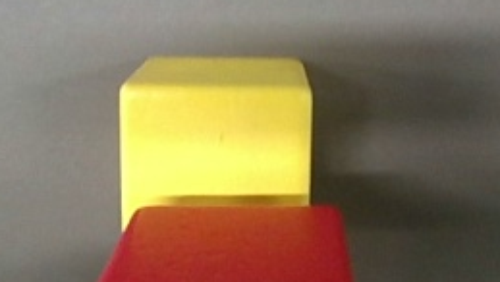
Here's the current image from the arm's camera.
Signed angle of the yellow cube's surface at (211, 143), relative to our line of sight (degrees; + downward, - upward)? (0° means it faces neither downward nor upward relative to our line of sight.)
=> 13
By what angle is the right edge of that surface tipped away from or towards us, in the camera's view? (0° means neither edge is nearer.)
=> towards by 4 degrees
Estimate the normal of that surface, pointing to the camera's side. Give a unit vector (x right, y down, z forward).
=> [-0.02, 0.22, -0.98]
